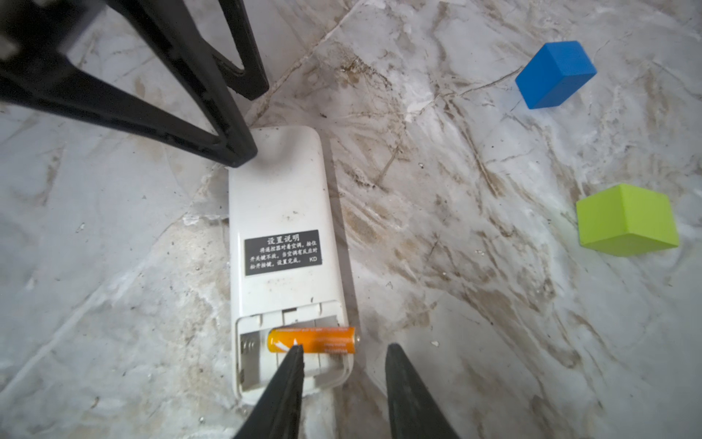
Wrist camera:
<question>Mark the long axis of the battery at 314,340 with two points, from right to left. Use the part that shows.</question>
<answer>359,342 and 268,337</answer>
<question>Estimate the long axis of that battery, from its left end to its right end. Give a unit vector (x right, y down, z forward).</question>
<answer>x=0.97, y=-0.06, z=-0.22</answer>
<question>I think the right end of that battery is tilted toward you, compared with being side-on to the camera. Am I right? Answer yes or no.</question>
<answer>Yes</answer>
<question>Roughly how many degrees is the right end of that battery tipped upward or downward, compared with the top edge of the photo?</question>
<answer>3° downward</answer>
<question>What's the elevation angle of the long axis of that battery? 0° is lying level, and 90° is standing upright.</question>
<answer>20°</answer>
